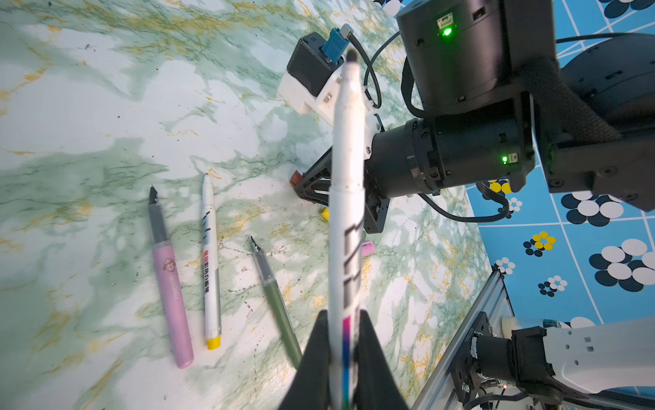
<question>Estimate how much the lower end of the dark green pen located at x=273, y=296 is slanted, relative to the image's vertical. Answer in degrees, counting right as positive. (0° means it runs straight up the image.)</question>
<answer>19</answer>
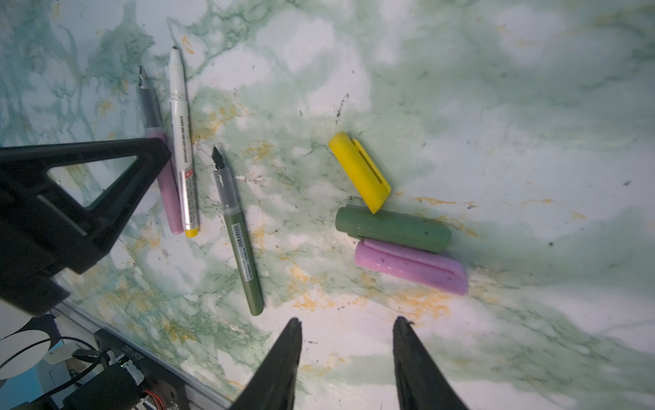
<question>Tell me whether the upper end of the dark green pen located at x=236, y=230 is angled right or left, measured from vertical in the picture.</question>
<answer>Left</answer>
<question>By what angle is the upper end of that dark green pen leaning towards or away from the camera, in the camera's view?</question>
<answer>Towards by 15 degrees</answer>
